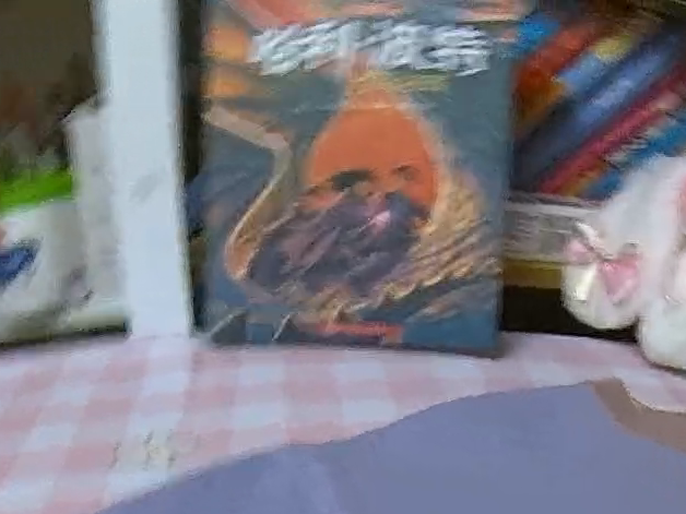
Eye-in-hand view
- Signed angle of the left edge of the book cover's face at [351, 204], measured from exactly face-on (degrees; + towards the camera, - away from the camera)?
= -8
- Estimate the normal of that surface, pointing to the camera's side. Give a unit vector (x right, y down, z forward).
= [-0.15, 0.04, -0.99]
